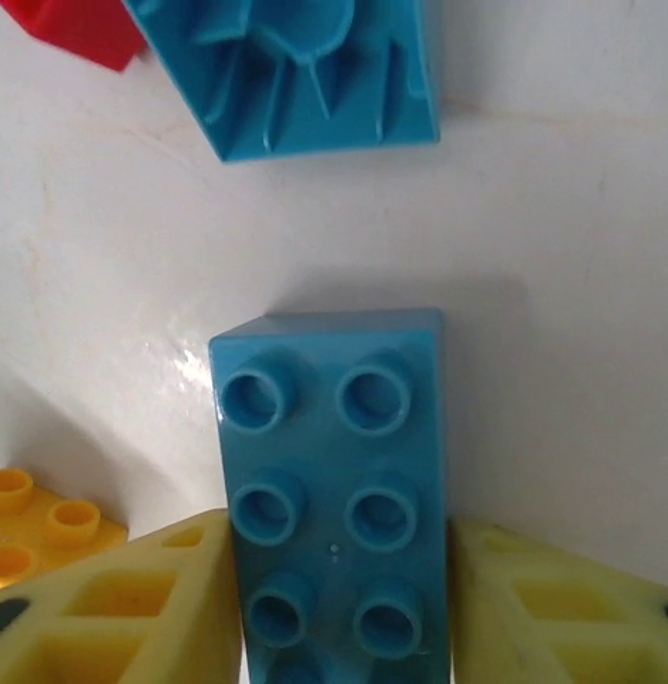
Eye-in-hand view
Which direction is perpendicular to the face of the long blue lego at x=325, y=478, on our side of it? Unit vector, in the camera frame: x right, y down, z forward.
[-0.19, 0.18, -0.96]
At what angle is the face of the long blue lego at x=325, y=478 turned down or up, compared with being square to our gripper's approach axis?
Up by 16°.
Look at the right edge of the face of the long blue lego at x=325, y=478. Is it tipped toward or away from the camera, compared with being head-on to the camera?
Toward.
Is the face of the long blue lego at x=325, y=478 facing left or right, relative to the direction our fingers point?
Left.
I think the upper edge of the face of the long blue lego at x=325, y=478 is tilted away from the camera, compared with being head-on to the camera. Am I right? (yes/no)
No.
